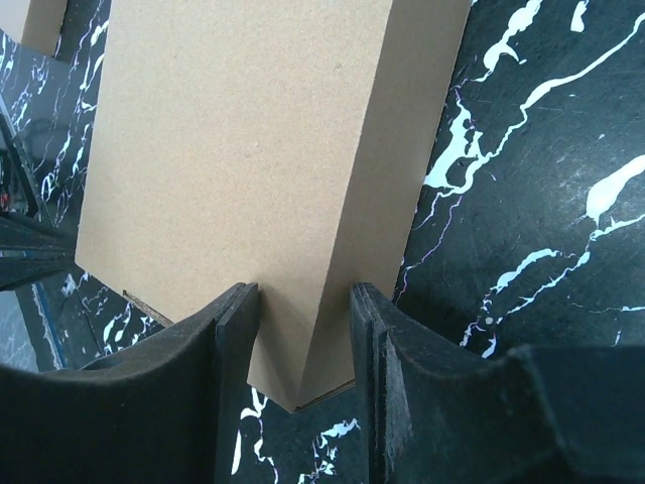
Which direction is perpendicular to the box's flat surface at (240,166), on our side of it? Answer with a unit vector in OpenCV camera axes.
x=-0.56, y=-0.02, z=-0.83
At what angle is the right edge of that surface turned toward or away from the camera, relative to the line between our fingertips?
toward by 36°
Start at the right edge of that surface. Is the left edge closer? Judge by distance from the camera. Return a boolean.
false
